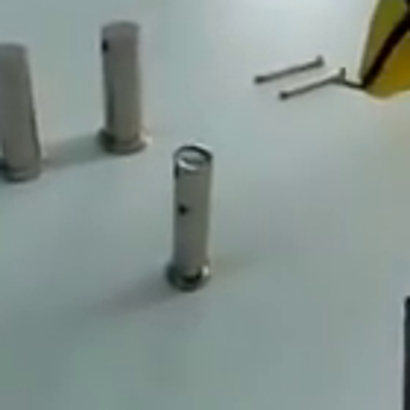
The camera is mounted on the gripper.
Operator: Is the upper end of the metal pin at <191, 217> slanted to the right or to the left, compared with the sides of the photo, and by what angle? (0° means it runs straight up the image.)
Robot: 2° right
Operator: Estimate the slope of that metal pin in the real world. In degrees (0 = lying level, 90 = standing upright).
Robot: 89°
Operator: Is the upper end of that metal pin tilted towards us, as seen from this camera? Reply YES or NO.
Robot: YES
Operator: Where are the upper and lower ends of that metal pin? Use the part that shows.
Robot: <194, 144> and <188, 288>
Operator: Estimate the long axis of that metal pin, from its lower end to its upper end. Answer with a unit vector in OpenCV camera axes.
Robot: [0.04, -0.74, -0.67]
